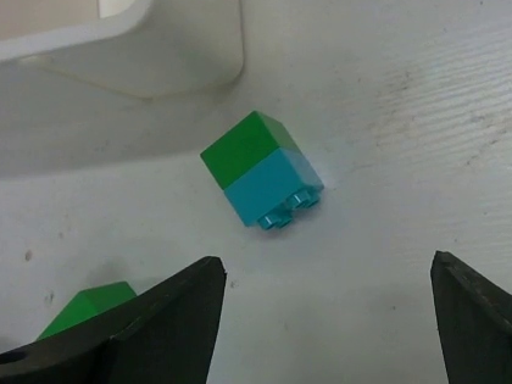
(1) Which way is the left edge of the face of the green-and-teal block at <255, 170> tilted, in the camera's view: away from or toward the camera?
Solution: away from the camera
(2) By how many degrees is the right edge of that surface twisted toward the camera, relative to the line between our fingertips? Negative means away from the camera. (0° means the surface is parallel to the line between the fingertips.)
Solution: 10
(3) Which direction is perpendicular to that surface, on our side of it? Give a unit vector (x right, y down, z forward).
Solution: (-0.36, 0.01, -0.93)
